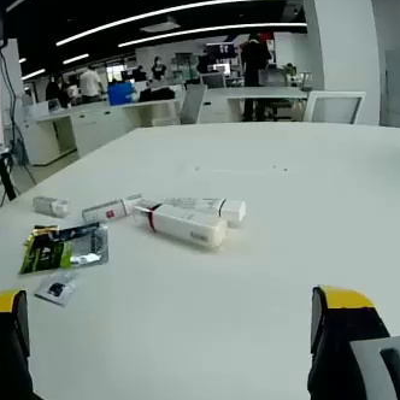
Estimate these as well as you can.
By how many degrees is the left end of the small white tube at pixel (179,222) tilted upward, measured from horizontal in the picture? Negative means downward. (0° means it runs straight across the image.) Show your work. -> Ends: left (133,208); right (225,235)
Result: 16
